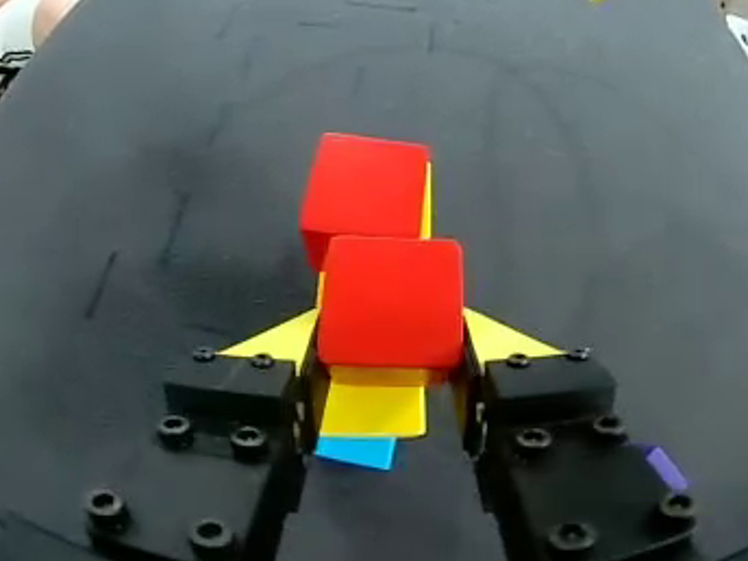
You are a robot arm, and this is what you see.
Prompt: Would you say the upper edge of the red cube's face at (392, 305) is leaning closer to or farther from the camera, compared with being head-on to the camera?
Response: farther

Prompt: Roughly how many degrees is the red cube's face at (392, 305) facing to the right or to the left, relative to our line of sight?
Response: 3 deg right

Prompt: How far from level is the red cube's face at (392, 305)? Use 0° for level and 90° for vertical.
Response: 1 deg

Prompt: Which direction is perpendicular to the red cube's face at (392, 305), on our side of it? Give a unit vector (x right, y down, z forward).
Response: (0.01, -0.36, -0.93)

